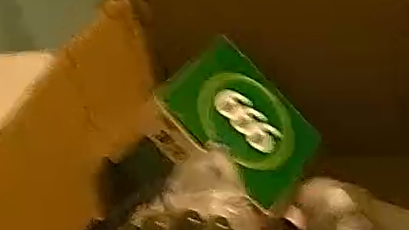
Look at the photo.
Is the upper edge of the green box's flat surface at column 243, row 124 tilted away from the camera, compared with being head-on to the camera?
Yes
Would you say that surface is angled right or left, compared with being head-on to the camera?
Right
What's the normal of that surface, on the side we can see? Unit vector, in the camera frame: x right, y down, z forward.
[0.39, -0.49, -0.78]
